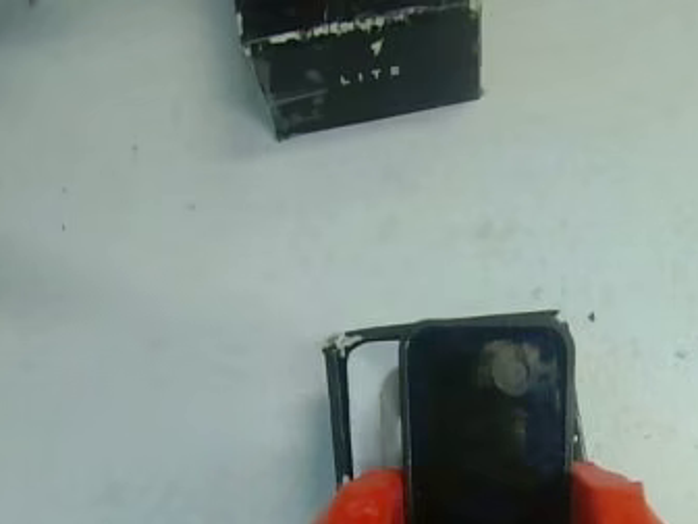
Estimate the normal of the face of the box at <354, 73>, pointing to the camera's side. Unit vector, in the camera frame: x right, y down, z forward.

x=0.17, y=0.78, z=-0.61

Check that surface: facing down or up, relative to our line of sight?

Down.

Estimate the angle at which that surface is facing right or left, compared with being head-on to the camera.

12° right.

